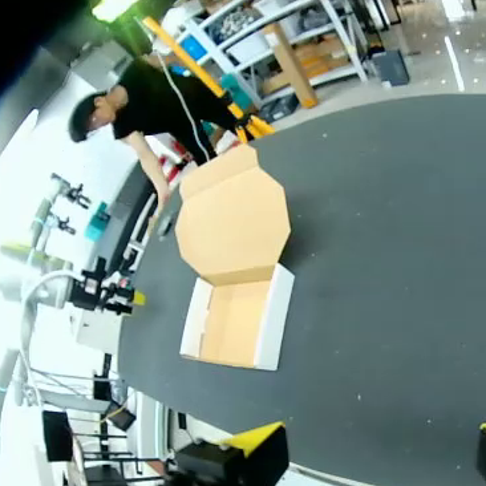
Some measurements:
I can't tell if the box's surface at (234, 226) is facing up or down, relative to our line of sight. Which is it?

down

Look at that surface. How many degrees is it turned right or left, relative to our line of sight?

left by 45°

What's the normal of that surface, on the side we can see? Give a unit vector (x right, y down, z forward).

(-0.67, 0.23, -0.71)

